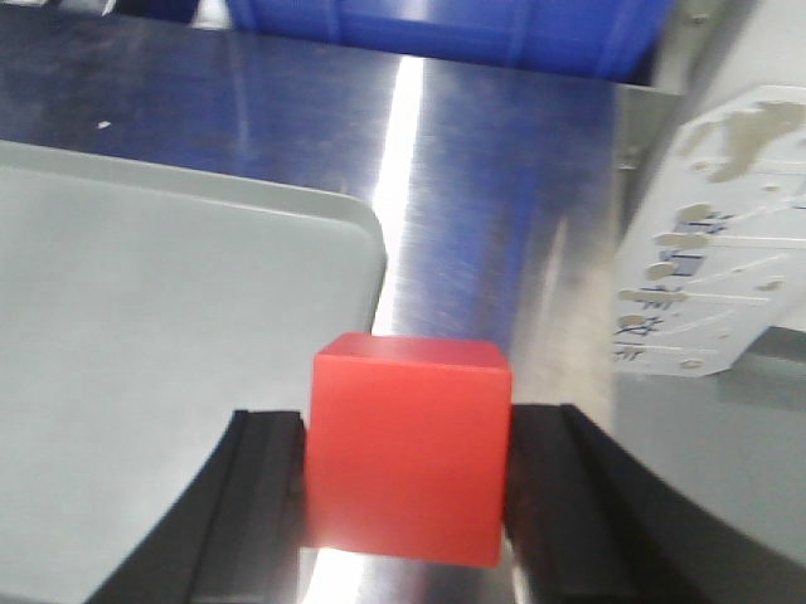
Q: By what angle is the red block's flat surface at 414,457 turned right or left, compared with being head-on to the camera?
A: left by 3°
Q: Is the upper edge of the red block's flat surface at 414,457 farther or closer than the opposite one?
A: closer
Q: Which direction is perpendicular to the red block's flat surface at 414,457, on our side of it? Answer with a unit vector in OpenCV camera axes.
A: x=-0.08, y=0.08, z=-0.99
